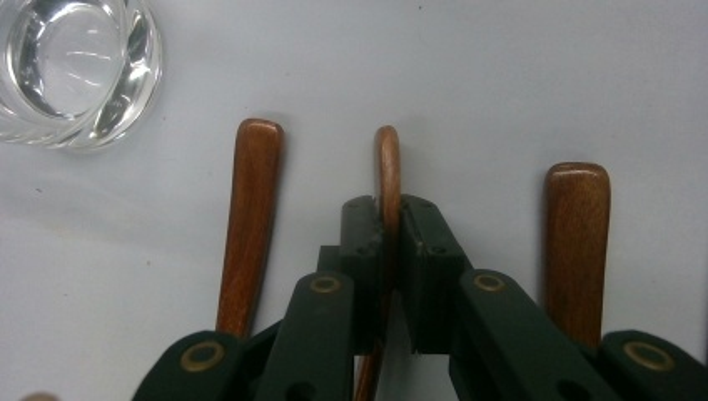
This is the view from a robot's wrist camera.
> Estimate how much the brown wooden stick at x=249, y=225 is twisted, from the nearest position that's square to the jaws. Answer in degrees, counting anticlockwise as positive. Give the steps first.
Ends: upper x=264, y=121; lower x=233, y=336
Axis, lower to upper (right, down, forward): x=0.15, y=-0.99, z=-0.01
Fingers: x=0.00, y=-0.31, z=0.95
Result: -9
